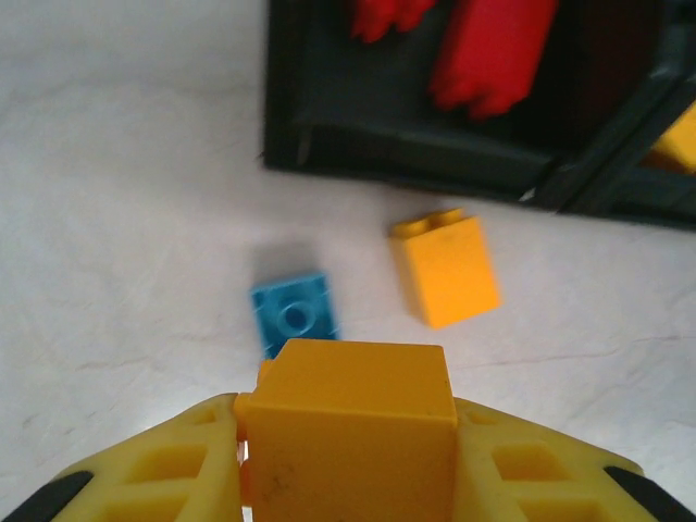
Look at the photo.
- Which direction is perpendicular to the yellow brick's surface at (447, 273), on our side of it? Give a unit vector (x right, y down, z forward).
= (0.14, 0.08, -0.99)
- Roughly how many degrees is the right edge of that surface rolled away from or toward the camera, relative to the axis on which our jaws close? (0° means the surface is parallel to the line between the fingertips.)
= 7 degrees away
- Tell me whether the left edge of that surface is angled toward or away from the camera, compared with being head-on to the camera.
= Toward
